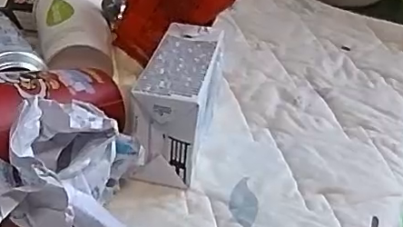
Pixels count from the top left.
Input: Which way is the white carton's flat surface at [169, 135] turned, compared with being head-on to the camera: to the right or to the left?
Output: Left
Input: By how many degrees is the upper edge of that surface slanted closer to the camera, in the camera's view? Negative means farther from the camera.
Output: 35
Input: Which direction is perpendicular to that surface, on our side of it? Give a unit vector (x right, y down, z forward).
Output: [-0.20, 0.52, -0.83]
